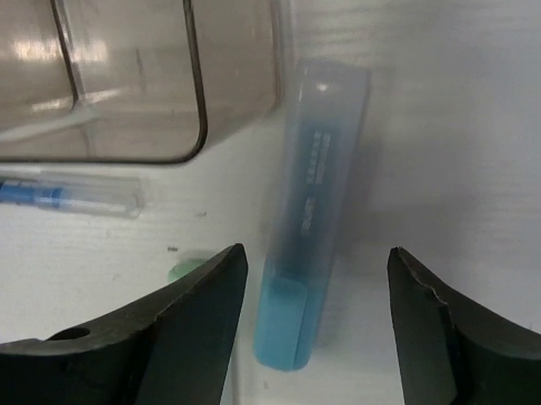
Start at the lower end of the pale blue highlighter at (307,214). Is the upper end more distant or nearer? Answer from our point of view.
nearer
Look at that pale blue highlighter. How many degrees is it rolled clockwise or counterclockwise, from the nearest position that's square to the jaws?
14 degrees clockwise
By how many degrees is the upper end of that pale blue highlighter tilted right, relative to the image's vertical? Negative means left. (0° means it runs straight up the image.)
11
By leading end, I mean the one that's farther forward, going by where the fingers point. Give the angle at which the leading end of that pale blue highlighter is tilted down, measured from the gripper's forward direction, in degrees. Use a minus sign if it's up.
-52
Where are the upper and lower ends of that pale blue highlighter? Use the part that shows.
(337,63) and (277,369)
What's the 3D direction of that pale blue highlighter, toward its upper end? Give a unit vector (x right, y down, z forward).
[0.17, -0.96, -0.24]
